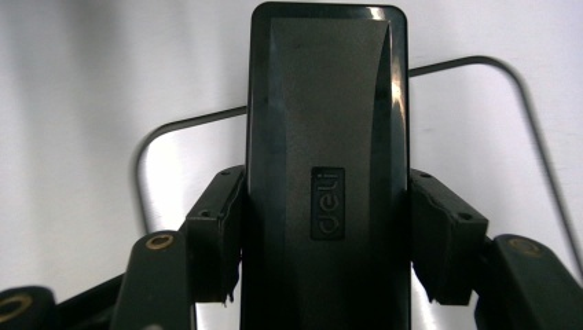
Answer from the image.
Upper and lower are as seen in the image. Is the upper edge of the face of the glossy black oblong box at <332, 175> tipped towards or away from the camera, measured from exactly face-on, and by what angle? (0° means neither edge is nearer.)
away by 3°
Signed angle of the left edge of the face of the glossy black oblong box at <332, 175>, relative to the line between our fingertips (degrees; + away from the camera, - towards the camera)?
1
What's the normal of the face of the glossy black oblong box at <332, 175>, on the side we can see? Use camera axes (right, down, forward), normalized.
x=0.00, y=-0.09, z=-1.00
